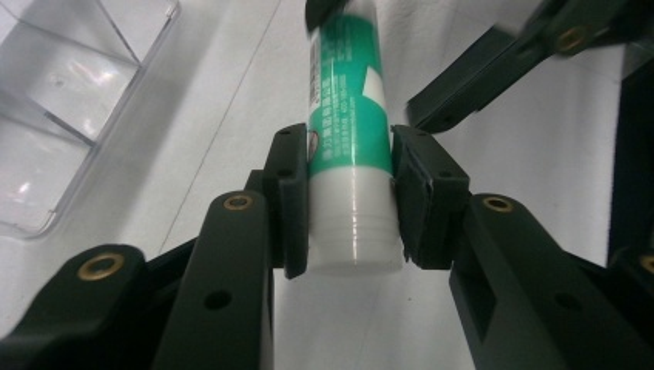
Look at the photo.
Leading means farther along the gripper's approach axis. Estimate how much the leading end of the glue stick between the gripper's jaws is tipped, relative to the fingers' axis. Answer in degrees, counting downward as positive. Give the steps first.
Ends: upper [338, 3]; lower [359, 273]
Axis, lower to upper (right, down, forward): x=-0.05, y=-0.95, z=0.32
Fingers: x=0.00, y=-0.30, z=0.95
Result: -54

